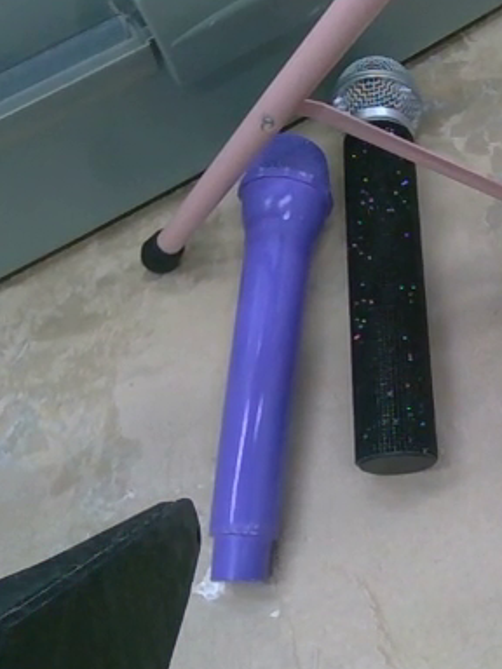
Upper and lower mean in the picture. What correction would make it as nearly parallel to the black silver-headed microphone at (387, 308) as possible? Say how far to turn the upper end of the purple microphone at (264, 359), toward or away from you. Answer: turn it 5° away from me
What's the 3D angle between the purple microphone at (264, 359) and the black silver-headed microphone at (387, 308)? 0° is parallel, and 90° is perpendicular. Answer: 8°
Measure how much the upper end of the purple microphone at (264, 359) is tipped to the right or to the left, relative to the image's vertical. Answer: 8° right
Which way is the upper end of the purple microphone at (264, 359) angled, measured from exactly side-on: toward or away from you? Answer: away
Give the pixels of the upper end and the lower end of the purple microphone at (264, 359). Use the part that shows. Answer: (298, 133) and (232, 583)
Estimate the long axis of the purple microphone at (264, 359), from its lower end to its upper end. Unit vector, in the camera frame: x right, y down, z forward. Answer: [0.15, -0.92, 0.36]
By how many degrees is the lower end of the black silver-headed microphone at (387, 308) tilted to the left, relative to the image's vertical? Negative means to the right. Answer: -3
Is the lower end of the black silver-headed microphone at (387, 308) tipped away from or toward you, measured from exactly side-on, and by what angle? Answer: 30° toward
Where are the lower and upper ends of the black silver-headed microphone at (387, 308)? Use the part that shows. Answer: (396, 474) and (377, 135)
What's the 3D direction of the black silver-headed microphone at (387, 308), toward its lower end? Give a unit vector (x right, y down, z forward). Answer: [-0.02, 0.90, -0.44]
